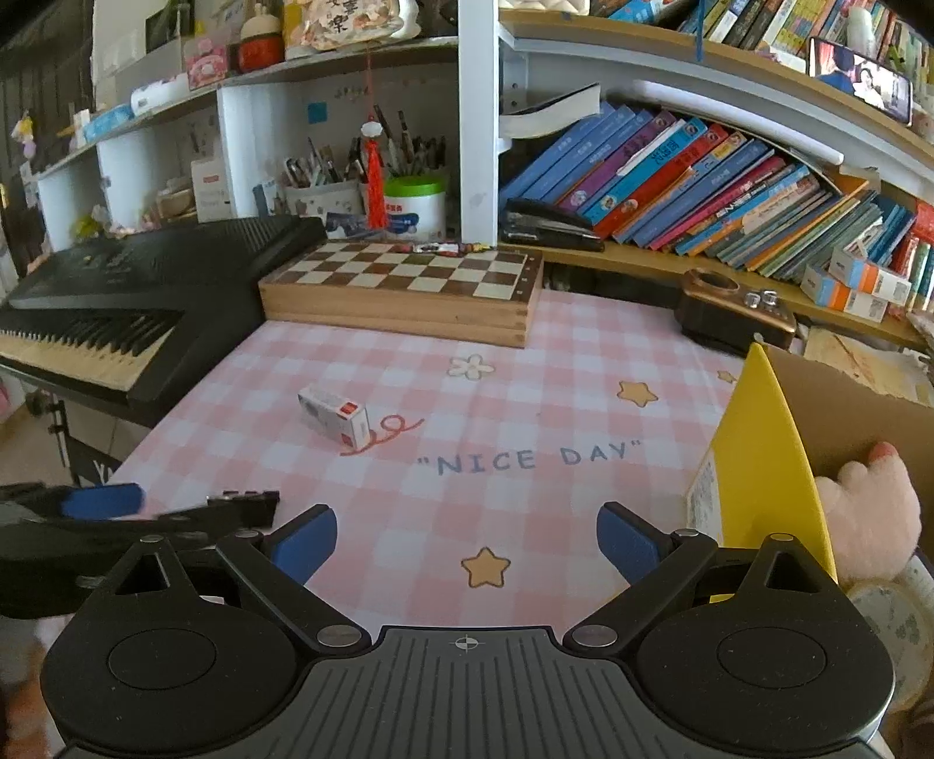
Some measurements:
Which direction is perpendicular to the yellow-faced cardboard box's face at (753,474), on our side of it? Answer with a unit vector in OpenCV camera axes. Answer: (-0.95, -0.20, 0.24)
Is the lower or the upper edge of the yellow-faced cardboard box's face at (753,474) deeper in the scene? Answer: upper
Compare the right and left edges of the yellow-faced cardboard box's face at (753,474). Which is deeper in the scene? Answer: left
